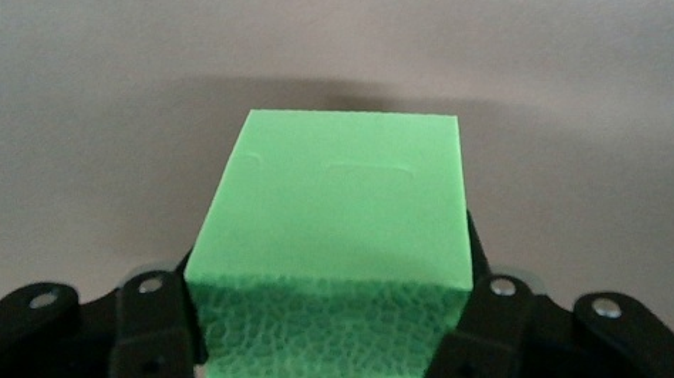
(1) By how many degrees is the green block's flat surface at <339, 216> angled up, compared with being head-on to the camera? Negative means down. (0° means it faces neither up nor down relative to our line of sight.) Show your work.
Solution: Normal (right, down, forward): x=-0.03, y=-0.75, z=-0.66
Result: 46
